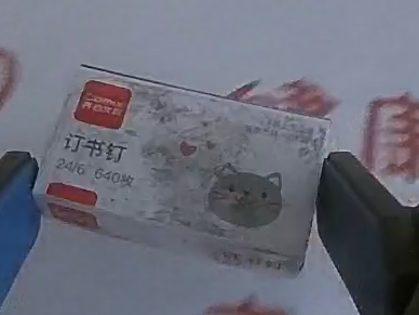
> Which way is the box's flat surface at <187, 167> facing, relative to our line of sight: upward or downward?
up
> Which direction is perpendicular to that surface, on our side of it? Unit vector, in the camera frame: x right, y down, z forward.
(-0.02, -0.32, -0.95)
